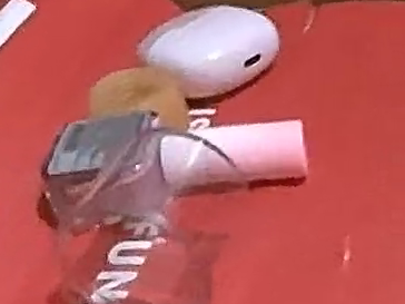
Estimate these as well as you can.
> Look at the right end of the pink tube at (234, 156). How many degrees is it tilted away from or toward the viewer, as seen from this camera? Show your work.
Ends: right (306, 148); left (161, 166)
Axis, left to right (right, down, forward): (0.97, -0.15, -0.17)
Result: toward the viewer by 7°
